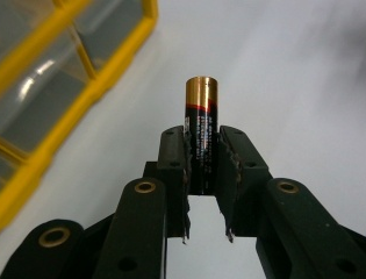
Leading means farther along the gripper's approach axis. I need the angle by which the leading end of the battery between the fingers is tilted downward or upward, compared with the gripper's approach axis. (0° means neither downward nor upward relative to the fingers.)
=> 71 degrees up.
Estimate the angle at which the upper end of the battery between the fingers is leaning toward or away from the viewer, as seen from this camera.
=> 3 degrees away.
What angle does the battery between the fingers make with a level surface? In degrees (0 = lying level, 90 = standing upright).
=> 22 degrees.
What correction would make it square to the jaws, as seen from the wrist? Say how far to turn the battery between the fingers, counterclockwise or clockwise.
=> Turn it 1 degree CW.
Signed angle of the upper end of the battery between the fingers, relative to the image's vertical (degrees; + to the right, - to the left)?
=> -1
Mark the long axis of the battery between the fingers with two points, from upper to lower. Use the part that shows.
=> [201, 77] and [203, 194]
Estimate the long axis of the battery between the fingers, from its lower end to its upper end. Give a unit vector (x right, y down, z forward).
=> [-0.01, -1.00, 0.03]
